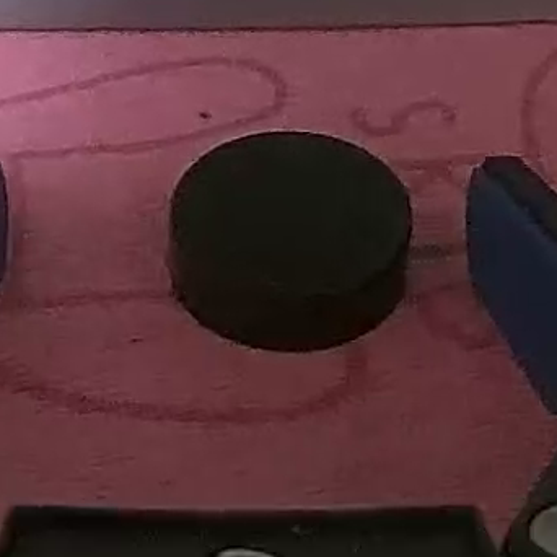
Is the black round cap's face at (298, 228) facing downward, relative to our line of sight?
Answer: no
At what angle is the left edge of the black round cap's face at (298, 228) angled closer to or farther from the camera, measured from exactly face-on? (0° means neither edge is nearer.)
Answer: closer by 3 deg
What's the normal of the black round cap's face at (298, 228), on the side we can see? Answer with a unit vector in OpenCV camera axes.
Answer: [0.03, -0.68, -0.73]
